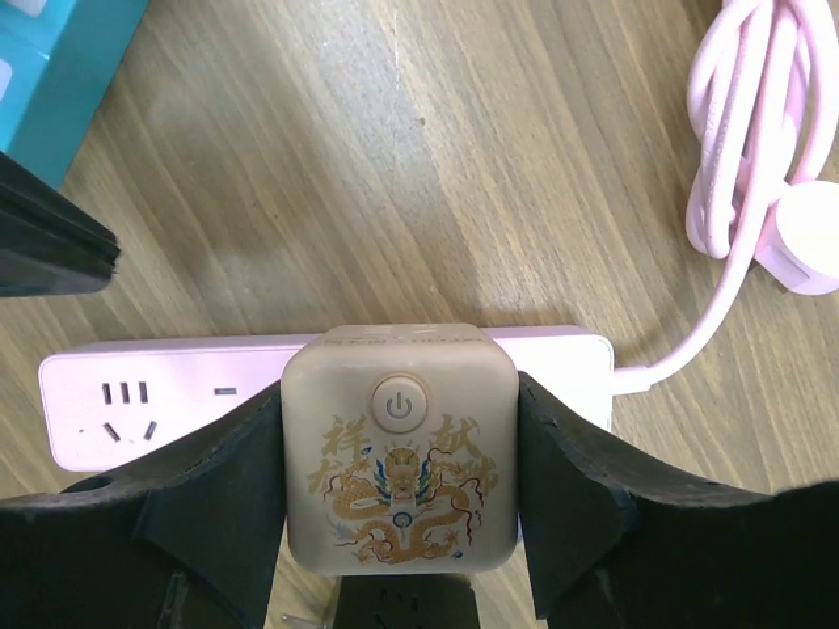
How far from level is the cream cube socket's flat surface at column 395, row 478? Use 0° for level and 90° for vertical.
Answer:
9°
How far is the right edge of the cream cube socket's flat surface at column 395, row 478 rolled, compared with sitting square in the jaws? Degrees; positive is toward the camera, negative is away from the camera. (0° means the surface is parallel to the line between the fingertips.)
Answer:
-3
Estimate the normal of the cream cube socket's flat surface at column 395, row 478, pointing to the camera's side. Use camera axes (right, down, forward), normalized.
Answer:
x=0.03, y=0.03, z=-1.00
